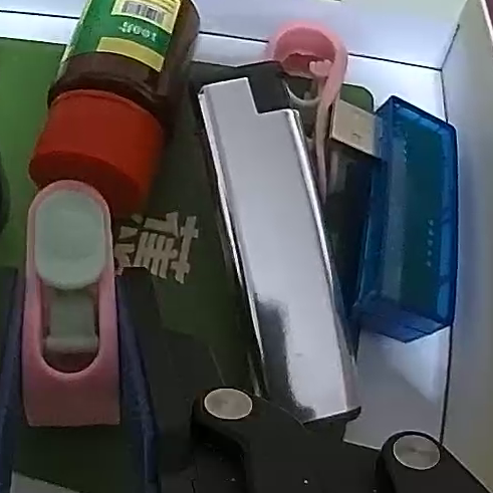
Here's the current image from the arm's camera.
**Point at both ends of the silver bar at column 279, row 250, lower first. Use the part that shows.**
column 315, row 425 and column 232, row 77

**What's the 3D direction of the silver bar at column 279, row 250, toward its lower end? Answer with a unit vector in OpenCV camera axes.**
(0.24, 0.96, -0.13)

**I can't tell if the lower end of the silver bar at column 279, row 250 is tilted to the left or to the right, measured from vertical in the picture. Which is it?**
right

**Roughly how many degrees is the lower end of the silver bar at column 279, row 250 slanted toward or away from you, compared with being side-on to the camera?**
toward by 7°

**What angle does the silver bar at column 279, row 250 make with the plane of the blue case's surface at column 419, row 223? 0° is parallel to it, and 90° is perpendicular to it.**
10°

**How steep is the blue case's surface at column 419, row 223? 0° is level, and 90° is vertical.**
12°

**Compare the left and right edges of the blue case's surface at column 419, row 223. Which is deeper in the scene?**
right

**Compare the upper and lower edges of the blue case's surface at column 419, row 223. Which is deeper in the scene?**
upper

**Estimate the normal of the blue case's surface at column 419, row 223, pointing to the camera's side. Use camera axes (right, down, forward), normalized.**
(0.30, -0.37, -0.88)

